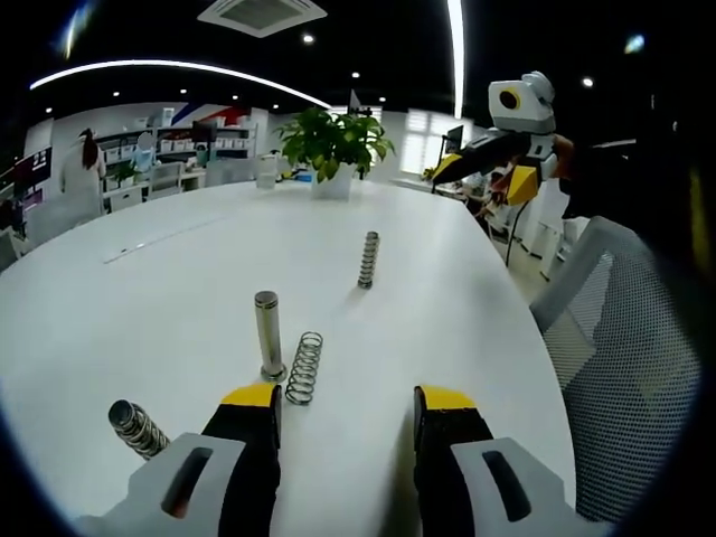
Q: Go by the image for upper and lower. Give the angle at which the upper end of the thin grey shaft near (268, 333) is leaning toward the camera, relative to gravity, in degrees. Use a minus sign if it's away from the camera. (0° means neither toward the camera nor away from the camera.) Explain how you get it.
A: Ends: upper (265, 291); lower (273, 375)
Axis, lower to upper (right, down, forward): [0.16, -0.89, -0.43]
Up: [0.13, -0.90, -0.42]
Result: 2
